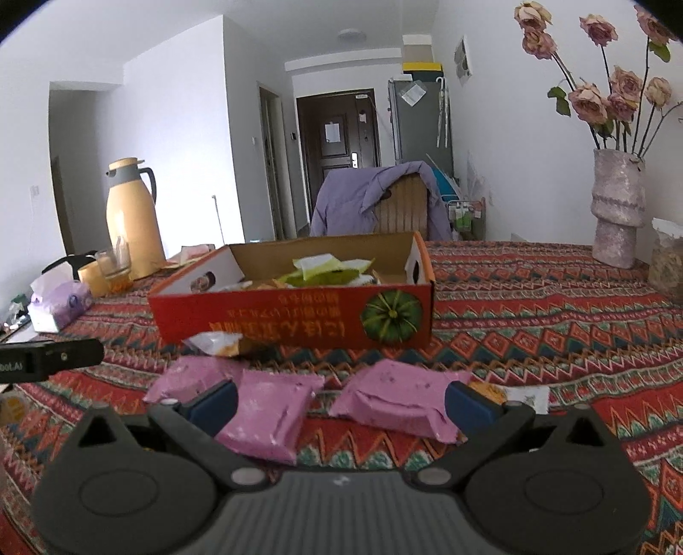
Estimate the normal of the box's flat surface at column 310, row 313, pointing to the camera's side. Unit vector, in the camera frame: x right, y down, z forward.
[-0.15, 0.39, -0.91]

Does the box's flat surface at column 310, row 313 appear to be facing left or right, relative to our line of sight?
left

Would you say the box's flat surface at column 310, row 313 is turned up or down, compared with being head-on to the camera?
down

